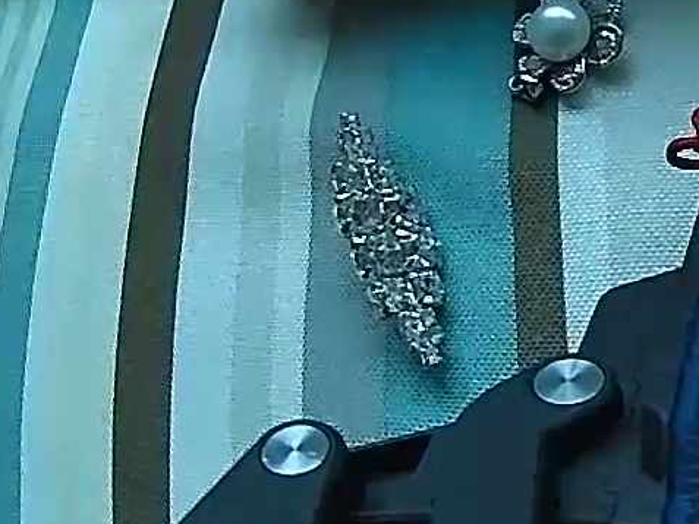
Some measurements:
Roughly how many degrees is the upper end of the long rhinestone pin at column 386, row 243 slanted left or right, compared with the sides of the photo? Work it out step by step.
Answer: Ends: upper column 343, row 114; lower column 437, row 369
Result: 20 degrees left
